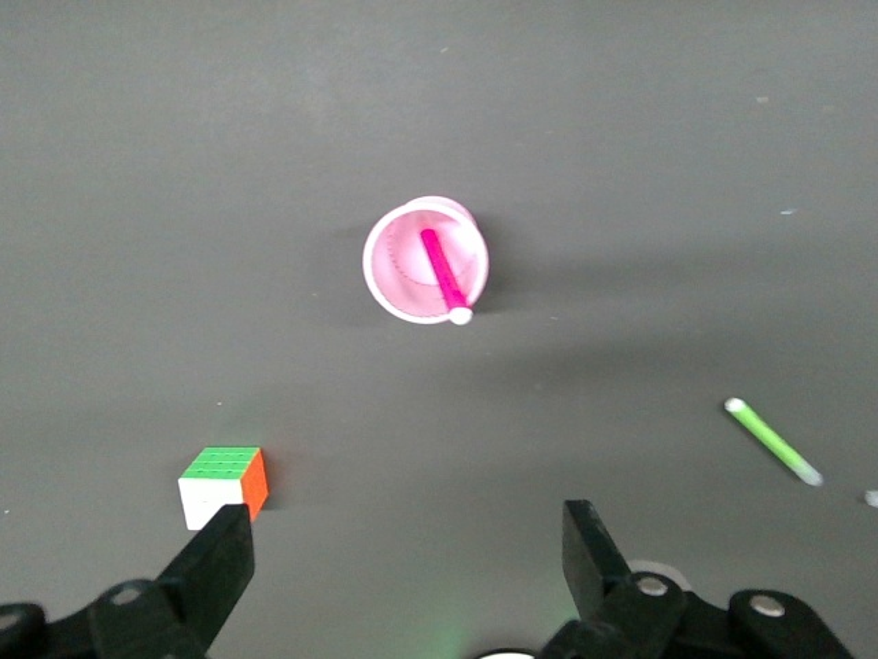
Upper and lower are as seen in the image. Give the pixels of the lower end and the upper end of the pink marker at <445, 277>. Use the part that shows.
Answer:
<464, 324> and <425, 228>
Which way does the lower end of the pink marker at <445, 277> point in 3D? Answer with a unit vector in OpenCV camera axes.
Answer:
(0.30, 0.80, -0.51)
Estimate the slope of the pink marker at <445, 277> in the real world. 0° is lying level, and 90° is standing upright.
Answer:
47°
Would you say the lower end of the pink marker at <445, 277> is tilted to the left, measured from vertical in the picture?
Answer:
no
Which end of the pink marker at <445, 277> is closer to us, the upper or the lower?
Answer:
the lower end
